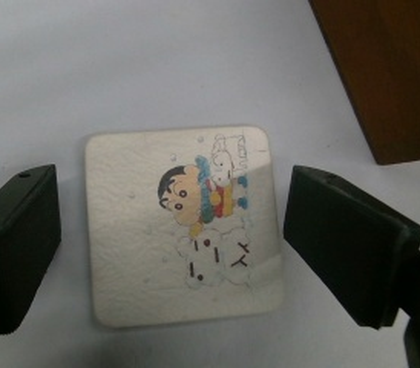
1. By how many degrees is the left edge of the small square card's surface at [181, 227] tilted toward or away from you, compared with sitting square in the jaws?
2° toward
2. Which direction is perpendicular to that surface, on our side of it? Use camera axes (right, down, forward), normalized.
x=0.20, y=-0.05, z=-0.98
